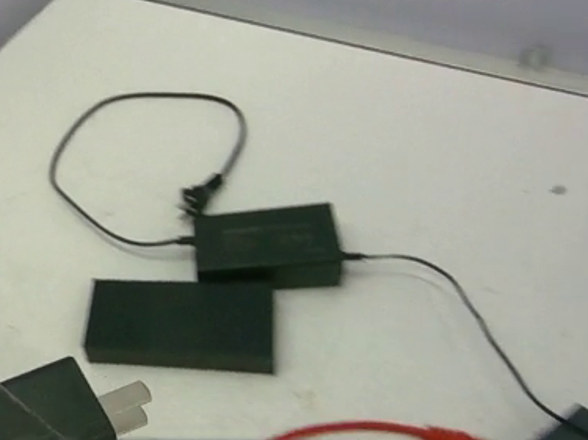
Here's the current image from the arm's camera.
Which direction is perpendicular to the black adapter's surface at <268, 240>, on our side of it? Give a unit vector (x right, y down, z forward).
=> x=-0.01, y=-0.60, z=-0.80
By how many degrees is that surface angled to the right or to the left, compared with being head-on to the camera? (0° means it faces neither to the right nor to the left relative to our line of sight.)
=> left by 2 degrees
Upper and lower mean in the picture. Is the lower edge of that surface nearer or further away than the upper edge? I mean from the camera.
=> nearer
